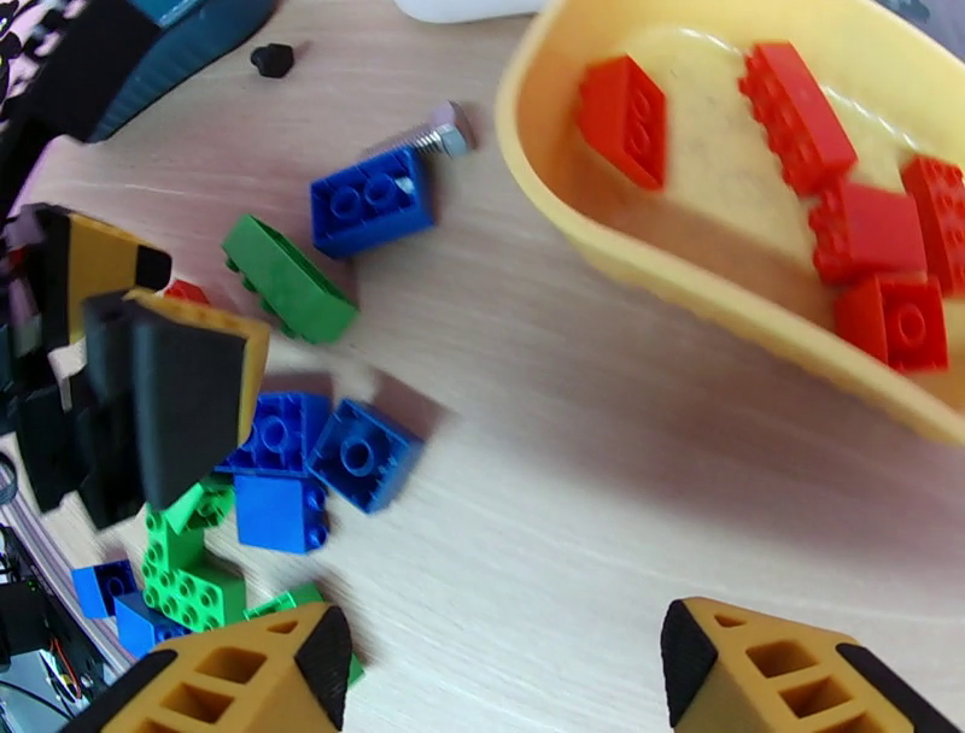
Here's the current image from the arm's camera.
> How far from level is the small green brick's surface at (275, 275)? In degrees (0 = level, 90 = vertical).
1°
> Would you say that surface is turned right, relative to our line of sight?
no
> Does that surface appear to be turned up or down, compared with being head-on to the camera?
up
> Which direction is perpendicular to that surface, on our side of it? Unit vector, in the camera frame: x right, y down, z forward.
(-0.23, -0.10, -0.97)
